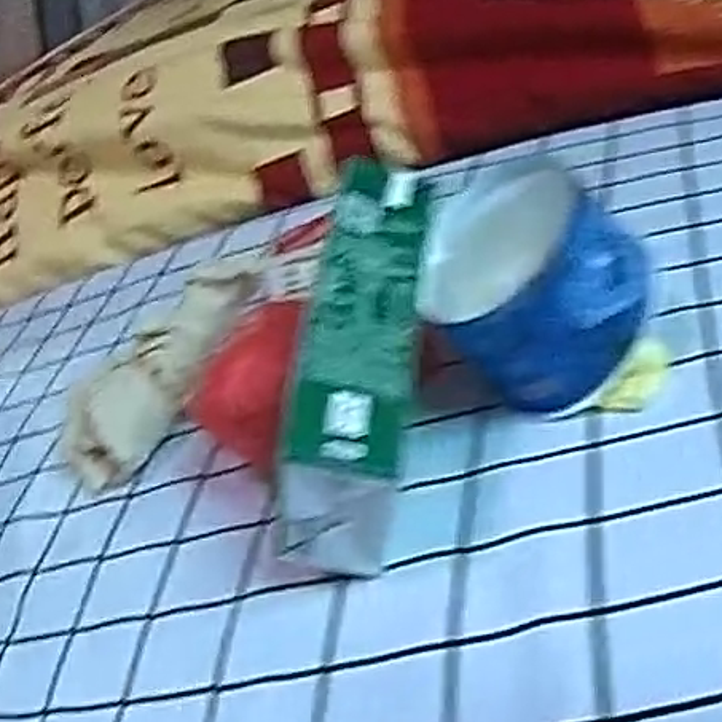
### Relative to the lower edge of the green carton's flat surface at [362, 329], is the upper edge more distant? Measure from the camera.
yes

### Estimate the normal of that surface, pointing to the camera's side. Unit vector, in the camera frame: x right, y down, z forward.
[0.20, -0.65, -0.74]

